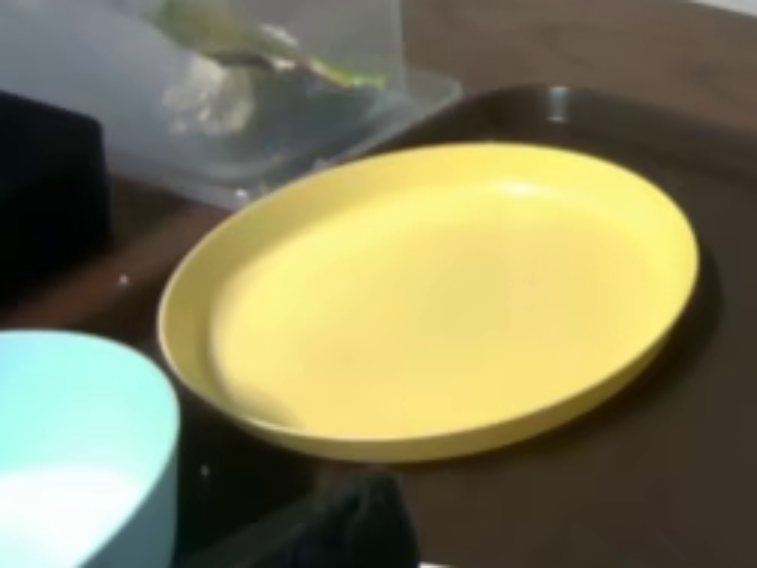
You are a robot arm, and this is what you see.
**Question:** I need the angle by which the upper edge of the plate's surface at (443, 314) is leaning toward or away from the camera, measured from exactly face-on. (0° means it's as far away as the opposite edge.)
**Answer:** 52 degrees away

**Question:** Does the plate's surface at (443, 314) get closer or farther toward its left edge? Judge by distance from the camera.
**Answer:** farther

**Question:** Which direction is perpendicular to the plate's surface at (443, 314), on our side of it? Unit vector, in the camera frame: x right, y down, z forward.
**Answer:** (-0.17, -0.80, -0.58)

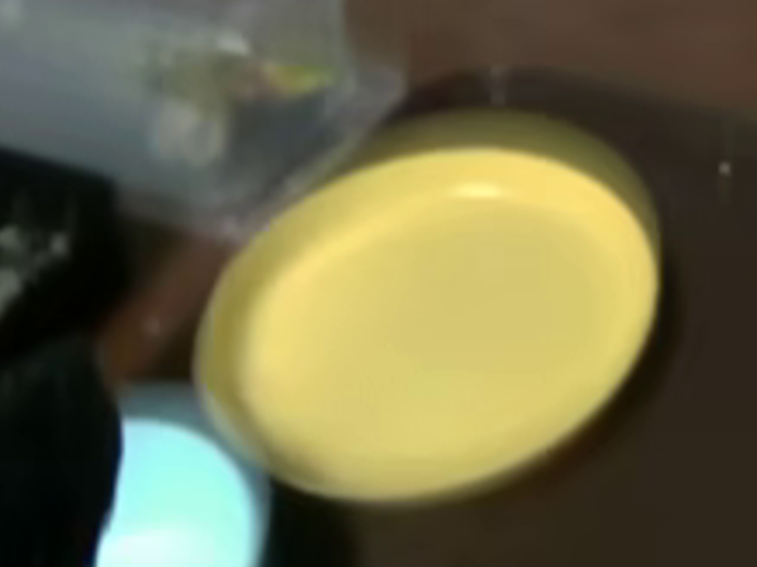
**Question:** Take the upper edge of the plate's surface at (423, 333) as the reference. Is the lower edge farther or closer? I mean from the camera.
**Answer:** closer

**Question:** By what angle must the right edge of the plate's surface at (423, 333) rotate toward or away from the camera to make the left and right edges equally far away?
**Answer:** turn it 15 degrees away from the camera

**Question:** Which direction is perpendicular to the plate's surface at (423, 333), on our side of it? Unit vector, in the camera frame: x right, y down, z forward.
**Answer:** (-0.21, -0.70, -0.69)

